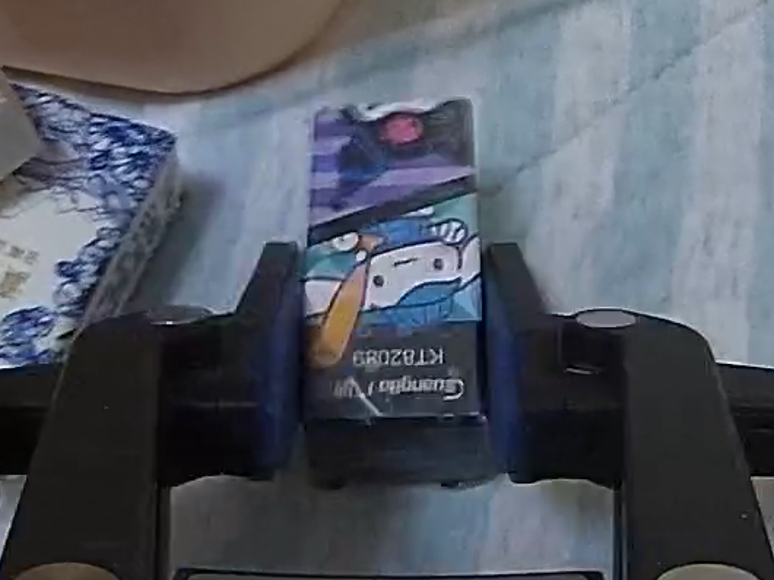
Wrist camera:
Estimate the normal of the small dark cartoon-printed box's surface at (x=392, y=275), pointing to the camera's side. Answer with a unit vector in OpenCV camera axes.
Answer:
x=-0.16, y=-0.59, z=-0.79
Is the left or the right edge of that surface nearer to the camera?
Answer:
right
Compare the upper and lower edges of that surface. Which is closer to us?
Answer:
lower
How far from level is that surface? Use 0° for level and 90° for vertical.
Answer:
10°
